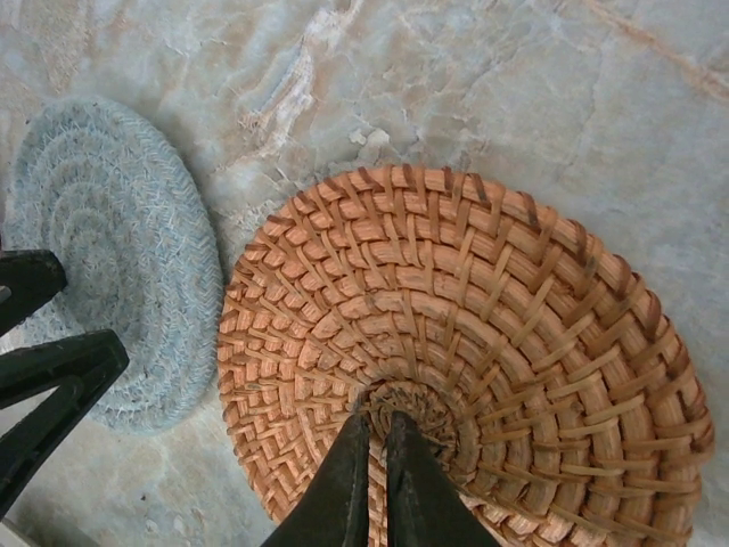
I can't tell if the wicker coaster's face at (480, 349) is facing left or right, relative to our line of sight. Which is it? left
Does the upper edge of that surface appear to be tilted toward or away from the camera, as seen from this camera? toward the camera
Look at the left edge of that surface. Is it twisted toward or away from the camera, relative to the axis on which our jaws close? away from the camera
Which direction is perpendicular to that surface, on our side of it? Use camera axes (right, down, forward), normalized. (-0.49, 0.13, -0.86)
